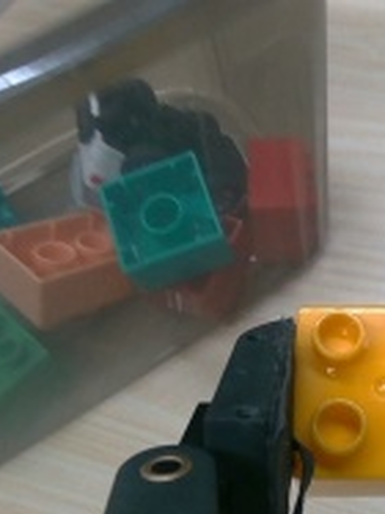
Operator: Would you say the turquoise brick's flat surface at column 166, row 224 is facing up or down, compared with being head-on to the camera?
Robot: down
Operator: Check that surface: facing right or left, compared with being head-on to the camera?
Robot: right
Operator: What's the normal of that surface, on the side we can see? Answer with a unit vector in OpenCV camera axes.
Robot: [0.51, 0.67, -0.54]
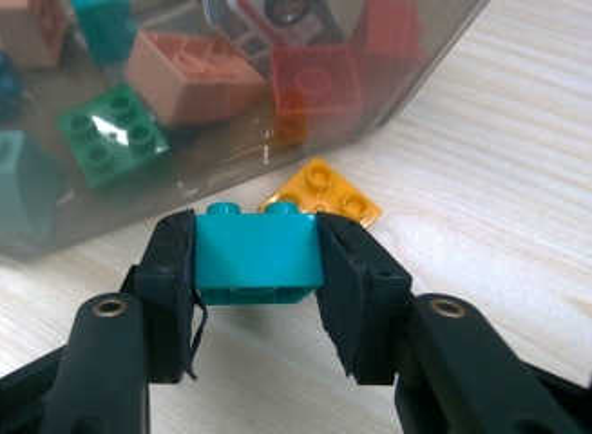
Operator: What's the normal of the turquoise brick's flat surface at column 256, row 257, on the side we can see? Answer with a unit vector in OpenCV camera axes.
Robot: [0.19, -0.37, -0.91]
